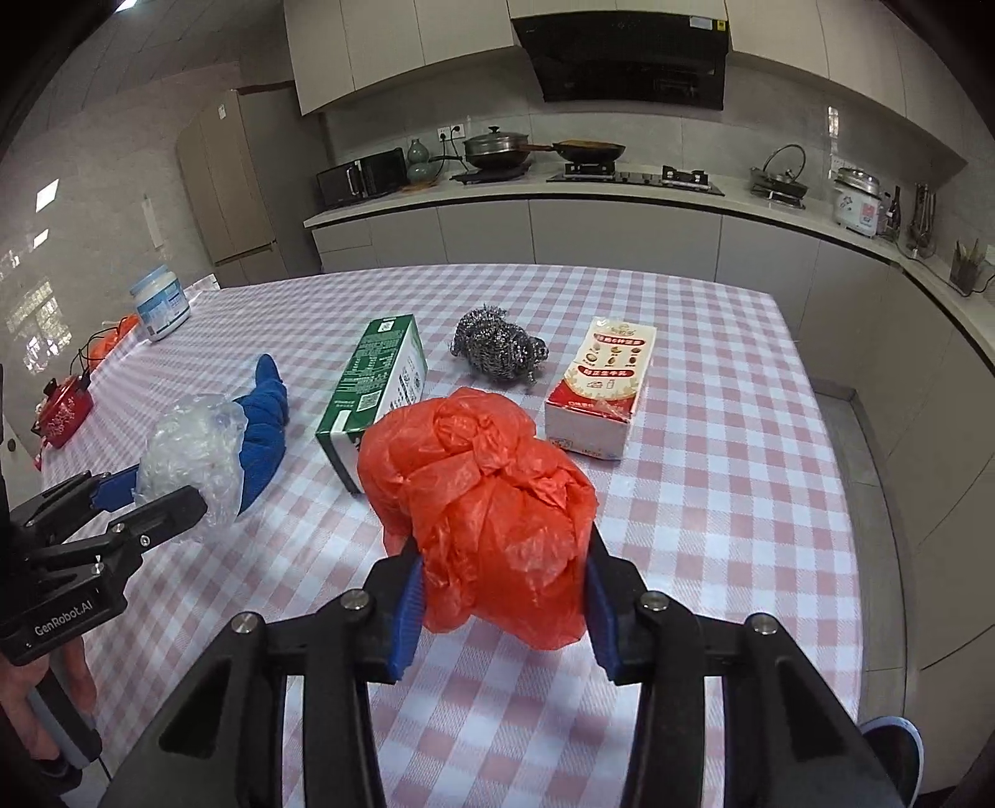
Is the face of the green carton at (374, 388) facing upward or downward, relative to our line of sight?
up

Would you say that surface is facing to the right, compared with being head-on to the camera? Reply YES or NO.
NO

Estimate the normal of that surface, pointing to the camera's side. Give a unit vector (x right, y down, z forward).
(-0.11, -0.74, -0.66)

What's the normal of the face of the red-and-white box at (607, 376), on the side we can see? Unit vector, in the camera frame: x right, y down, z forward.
(-0.15, -0.75, -0.65)

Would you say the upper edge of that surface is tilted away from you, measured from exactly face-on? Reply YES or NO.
YES

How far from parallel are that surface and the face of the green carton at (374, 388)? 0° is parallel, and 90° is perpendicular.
2 deg

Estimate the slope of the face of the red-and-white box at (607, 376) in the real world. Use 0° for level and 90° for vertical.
1 deg

